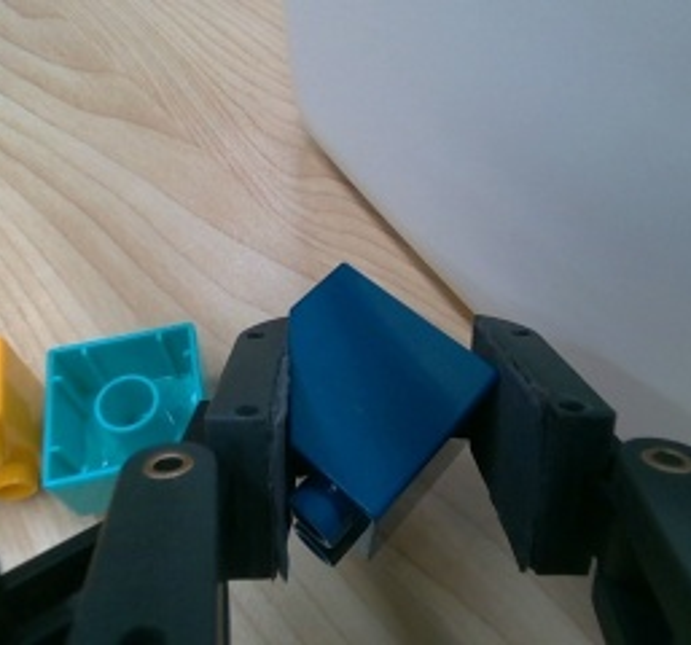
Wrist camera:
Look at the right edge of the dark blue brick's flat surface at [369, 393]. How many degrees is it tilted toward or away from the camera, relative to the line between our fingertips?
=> 3 deg toward
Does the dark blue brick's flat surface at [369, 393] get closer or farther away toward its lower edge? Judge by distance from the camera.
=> closer
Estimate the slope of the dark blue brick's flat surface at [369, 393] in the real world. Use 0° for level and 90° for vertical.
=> 3 deg
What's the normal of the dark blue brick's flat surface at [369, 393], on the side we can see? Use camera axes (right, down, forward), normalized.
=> [-0.02, -0.60, -0.80]
